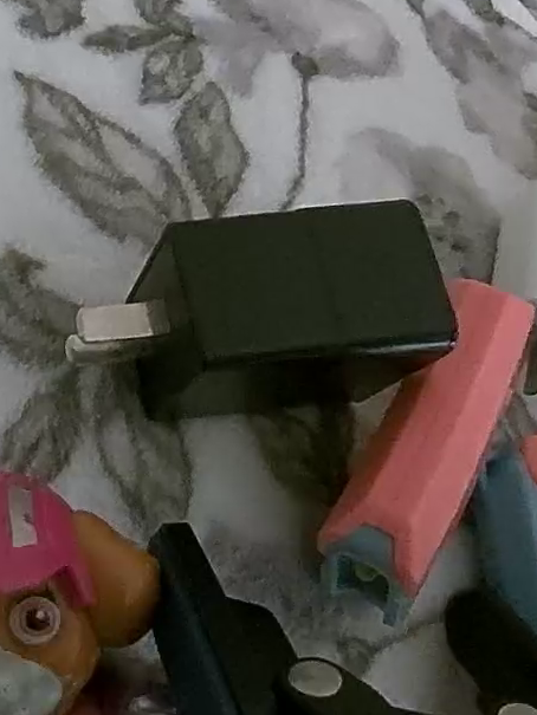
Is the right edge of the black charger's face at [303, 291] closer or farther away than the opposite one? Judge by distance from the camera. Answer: farther away
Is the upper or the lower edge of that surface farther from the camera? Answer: the upper edge
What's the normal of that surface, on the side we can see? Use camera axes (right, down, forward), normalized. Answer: [0.37, -0.28, -0.89]
